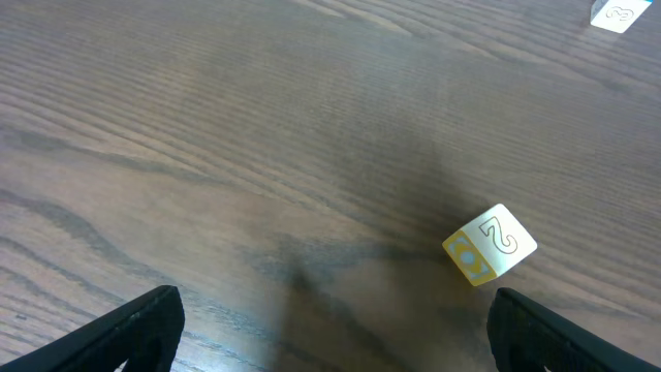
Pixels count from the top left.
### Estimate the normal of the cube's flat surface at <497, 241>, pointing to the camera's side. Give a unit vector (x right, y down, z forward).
x=-0.02, y=-0.40, z=-0.92

